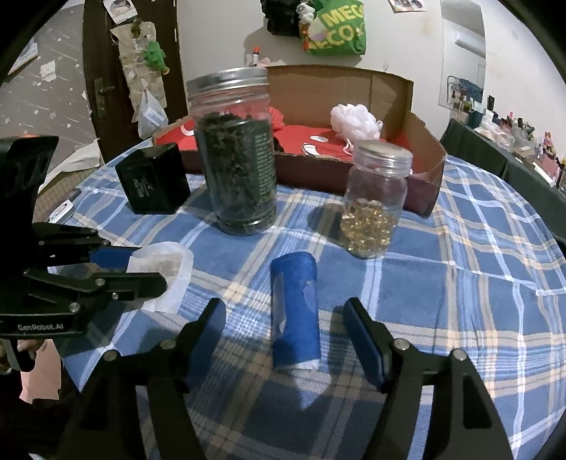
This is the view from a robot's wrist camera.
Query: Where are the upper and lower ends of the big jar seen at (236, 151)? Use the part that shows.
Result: (226, 69) and (249, 235)
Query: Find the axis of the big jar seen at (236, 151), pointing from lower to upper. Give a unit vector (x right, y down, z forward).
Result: x=-0.03, y=-0.76, z=-0.64
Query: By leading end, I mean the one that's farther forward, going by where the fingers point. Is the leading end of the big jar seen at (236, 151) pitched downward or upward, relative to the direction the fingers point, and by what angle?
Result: 61 degrees downward
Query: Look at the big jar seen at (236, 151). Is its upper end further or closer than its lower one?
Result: closer
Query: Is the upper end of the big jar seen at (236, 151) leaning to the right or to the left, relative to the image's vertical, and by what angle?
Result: 8 degrees to the left
